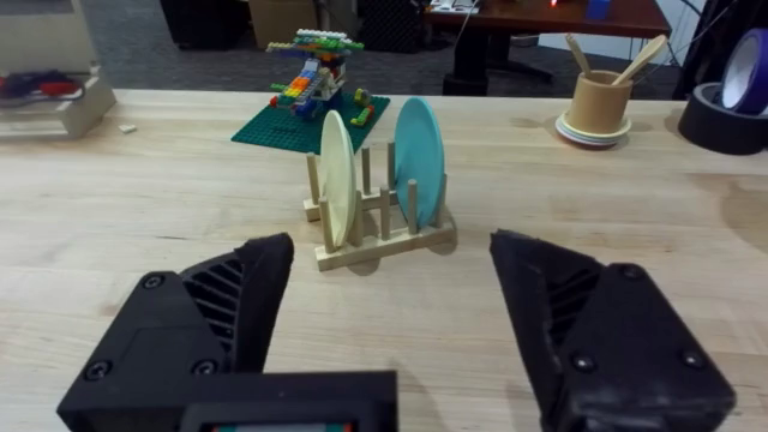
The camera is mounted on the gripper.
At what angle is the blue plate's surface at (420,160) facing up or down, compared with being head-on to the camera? 1 degree down
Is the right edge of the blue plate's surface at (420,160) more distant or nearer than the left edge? nearer
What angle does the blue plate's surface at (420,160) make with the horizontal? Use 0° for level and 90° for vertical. 80 degrees
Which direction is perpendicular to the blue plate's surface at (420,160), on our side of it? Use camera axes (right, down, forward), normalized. x=-0.96, y=0.04, z=-0.28
